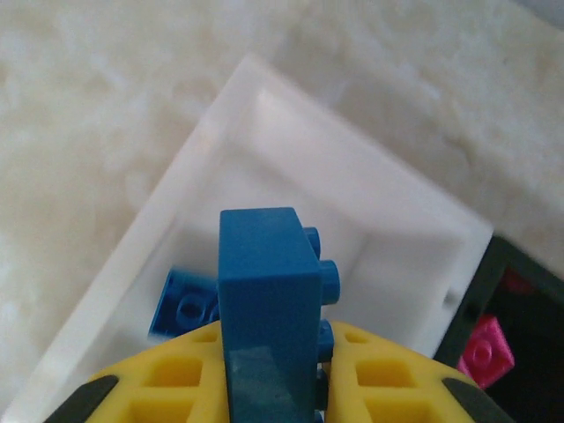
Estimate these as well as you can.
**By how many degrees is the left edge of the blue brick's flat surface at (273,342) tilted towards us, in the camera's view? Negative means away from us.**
8

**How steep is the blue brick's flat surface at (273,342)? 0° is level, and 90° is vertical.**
21°

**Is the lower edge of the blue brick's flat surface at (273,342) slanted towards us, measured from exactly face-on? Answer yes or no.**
no

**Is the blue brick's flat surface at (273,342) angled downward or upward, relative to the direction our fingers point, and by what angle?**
6° up

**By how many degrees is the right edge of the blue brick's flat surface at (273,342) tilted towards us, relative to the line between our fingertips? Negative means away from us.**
-7

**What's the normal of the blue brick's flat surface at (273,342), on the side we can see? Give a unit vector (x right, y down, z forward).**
(0.13, 0.33, -0.94)

